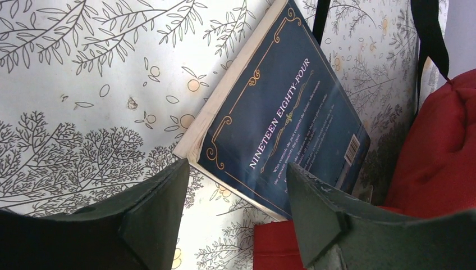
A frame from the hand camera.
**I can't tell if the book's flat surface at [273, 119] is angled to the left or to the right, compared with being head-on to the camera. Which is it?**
Right.

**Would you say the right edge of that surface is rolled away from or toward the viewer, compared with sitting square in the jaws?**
Away.

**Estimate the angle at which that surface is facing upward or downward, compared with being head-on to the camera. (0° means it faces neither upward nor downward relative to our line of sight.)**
5° down.

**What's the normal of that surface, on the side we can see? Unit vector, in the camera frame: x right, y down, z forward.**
(0.62, 0.11, -0.78)

